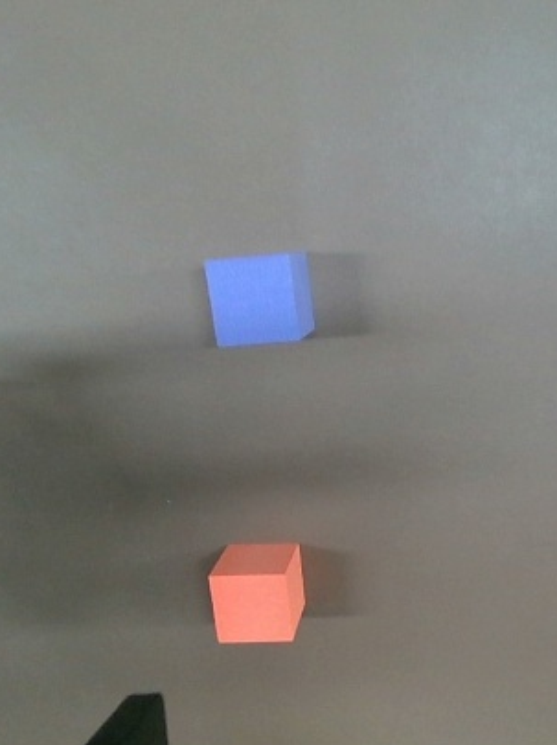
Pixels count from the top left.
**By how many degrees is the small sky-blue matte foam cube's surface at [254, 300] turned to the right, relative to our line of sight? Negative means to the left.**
-15

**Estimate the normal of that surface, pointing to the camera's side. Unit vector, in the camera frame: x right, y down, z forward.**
x=-0.23, y=0.15, z=-0.96

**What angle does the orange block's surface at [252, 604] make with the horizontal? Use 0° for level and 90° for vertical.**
2 degrees

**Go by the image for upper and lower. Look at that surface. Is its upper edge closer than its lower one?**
yep

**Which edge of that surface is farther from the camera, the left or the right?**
left

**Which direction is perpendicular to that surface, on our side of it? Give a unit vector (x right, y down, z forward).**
x=-0.23, y=0.18, z=-0.96

